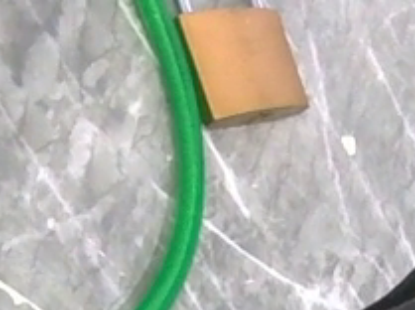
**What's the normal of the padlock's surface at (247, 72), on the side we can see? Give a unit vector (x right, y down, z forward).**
(0.55, -0.33, -0.77)

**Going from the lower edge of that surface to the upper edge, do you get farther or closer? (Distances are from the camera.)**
farther

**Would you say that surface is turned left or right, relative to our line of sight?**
right

